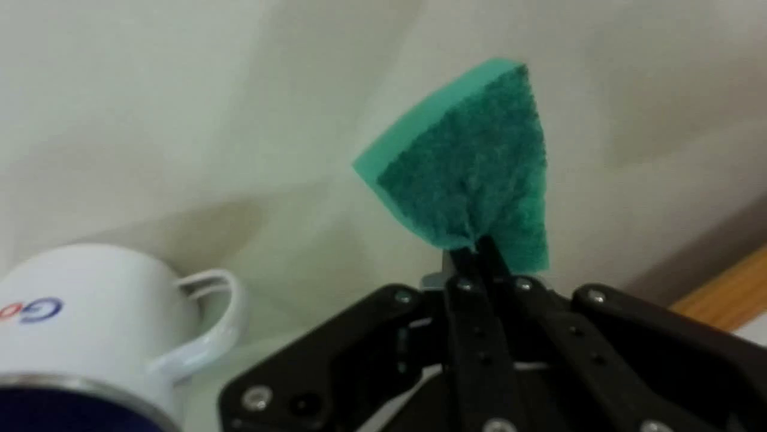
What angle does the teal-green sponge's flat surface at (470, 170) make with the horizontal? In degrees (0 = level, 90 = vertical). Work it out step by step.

Normal (right, down, forward): x=0.29, y=0.44, z=-0.85
Up: x=0.24, y=0.50, z=-0.83
Result: 4 degrees.

